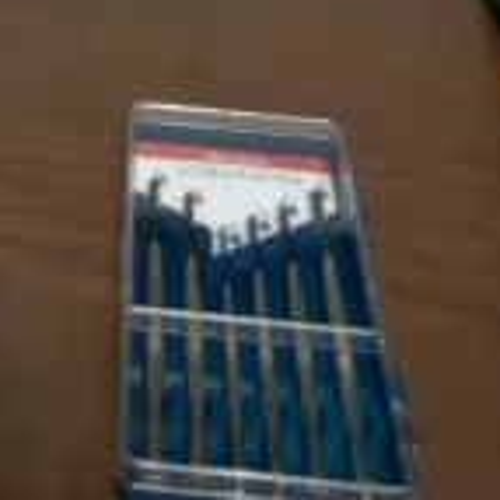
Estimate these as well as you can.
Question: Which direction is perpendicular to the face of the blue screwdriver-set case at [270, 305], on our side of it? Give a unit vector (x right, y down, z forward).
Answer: x=0.14, y=-0.75, z=-0.65

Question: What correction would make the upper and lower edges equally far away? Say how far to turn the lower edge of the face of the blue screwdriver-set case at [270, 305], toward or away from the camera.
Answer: turn it away from the camera by 47 degrees

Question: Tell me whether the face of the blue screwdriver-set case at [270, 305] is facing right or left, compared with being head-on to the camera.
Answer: right

